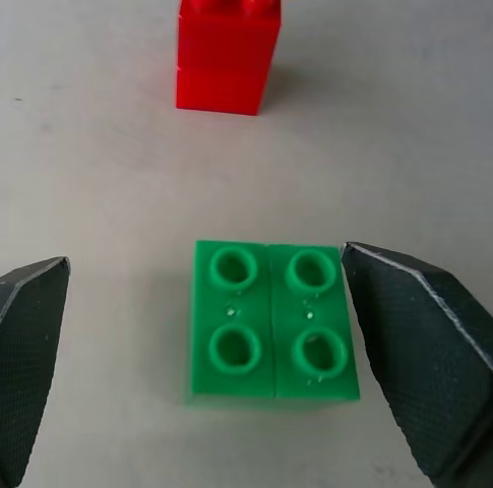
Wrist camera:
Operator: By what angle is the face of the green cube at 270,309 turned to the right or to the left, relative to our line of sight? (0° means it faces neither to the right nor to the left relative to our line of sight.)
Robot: 12° right
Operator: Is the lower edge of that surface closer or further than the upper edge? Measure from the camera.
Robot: closer
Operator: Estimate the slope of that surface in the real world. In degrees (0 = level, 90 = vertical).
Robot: 1°
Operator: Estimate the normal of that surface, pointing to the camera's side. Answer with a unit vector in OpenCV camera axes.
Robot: x=0.14, y=-0.42, z=-0.90
